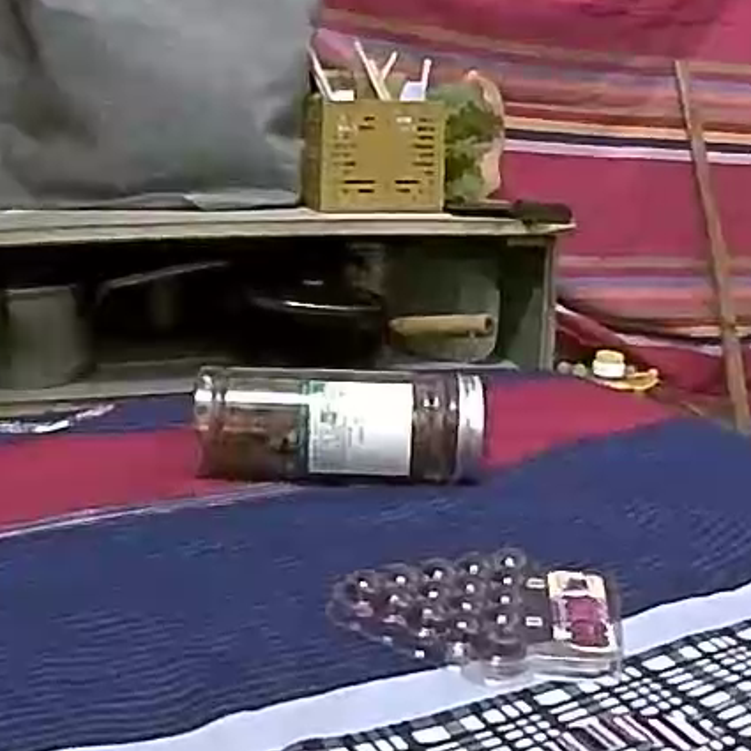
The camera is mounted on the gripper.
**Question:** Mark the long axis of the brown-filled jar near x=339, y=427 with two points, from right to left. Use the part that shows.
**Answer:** x=485, y=431 and x=193, y=423

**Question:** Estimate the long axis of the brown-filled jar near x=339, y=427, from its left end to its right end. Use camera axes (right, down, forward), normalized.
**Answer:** [1.00, 0.02, -0.04]

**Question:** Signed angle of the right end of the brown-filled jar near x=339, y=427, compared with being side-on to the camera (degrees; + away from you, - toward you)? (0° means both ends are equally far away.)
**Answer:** -4

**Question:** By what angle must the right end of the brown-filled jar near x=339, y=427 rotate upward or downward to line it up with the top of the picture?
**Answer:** turn it up by 2 degrees

